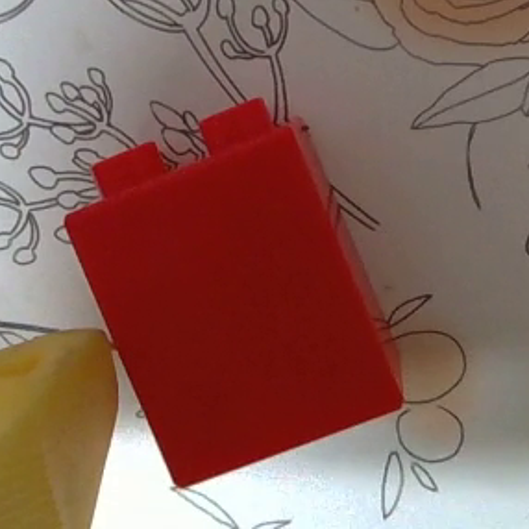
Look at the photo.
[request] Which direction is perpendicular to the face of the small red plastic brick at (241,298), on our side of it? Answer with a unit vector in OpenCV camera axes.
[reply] x=-0.15, y=0.25, z=-0.96
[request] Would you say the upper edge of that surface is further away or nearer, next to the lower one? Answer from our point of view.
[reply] Nearer.
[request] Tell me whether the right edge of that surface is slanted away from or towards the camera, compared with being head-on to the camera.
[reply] Towards.
